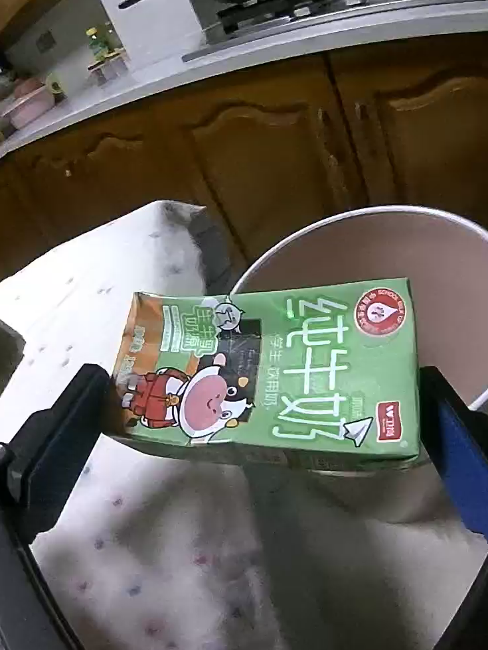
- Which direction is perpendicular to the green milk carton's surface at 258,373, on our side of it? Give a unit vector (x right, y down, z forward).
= [-0.30, -0.47, -0.83]
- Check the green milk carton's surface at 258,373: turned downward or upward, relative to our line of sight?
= up
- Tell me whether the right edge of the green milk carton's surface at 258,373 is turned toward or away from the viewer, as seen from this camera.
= toward
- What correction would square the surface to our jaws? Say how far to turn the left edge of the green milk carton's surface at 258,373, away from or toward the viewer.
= turn it 16° toward the viewer
